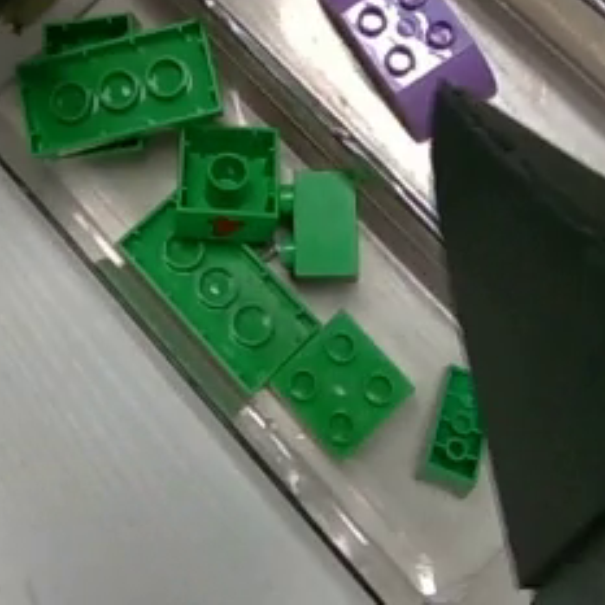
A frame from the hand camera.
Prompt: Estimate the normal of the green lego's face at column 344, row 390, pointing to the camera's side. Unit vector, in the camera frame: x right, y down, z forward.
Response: [-0.07, -0.01, -1.00]

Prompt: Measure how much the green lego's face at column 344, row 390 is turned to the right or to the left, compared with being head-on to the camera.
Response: 2° to the left

